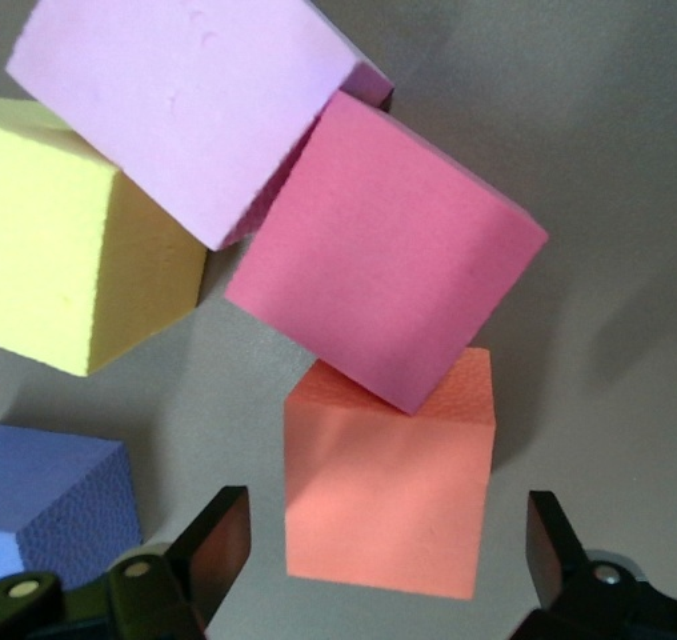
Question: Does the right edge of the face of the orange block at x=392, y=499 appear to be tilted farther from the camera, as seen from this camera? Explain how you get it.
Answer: Normal (right, down, forward): x=-0.24, y=0.30, z=-0.92
Result: no

